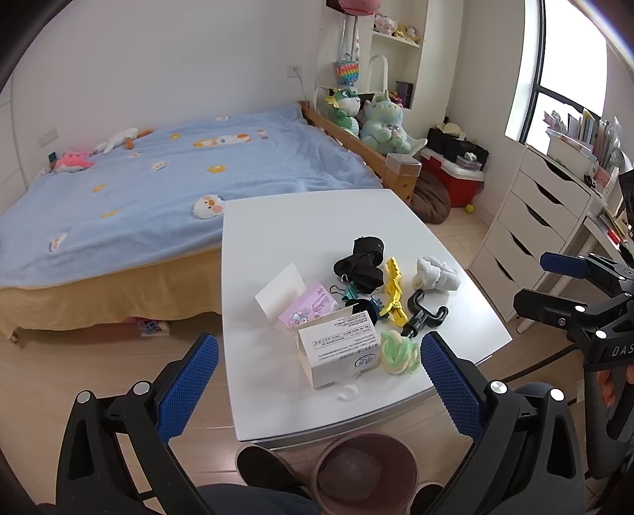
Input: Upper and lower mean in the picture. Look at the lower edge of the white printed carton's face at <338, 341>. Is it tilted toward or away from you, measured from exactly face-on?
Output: toward
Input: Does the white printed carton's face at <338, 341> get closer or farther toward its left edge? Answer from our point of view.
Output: closer
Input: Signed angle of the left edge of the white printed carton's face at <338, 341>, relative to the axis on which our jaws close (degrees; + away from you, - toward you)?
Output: -8
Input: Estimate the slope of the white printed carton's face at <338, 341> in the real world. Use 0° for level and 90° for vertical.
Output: 13 degrees
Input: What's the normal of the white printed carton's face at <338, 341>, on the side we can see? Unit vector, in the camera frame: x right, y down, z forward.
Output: x=0.14, y=-0.57, z=-0.81
